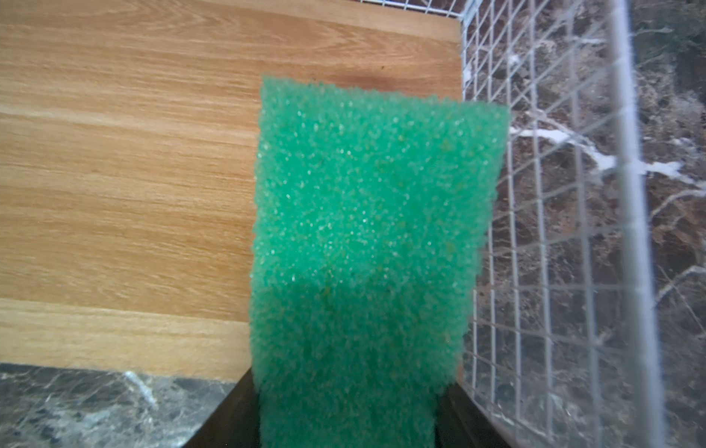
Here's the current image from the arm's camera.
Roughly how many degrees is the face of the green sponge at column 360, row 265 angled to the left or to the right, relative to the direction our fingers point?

2 degrees to the left.

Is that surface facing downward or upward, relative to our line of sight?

Downward.

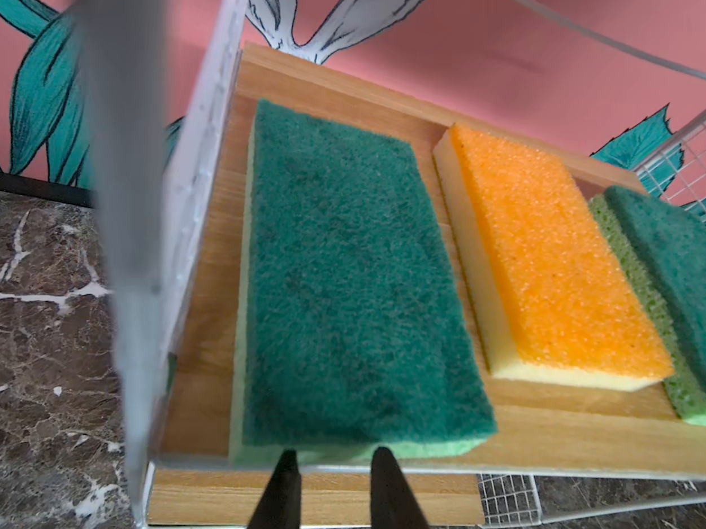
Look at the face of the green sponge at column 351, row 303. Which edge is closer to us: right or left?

The left edge.

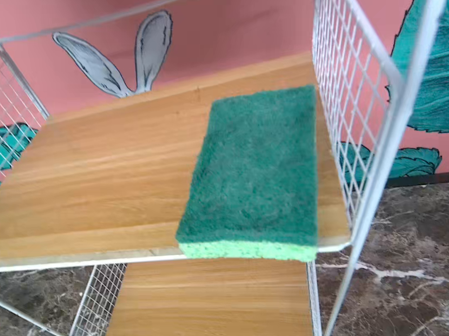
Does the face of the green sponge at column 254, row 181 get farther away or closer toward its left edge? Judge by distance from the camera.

Farther away.

